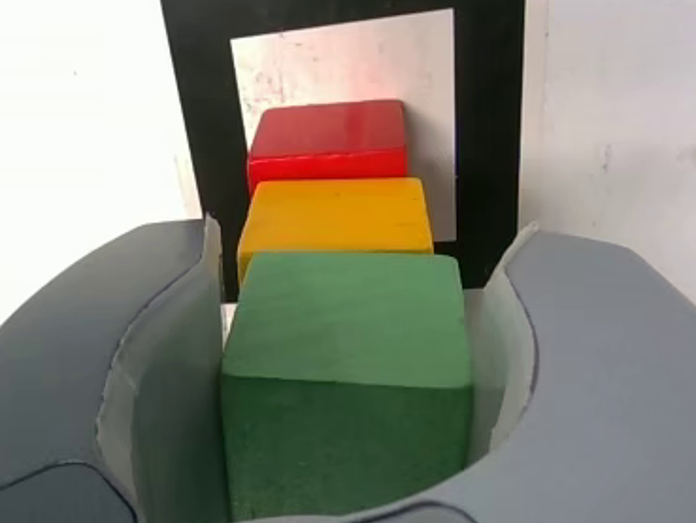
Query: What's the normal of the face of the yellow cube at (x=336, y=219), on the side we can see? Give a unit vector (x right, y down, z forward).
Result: [-0.05, -0.85, -0.52]
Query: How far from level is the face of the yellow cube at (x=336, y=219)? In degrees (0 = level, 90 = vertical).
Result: 87°.
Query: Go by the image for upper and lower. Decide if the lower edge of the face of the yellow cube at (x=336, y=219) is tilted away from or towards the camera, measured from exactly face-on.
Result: Towards.
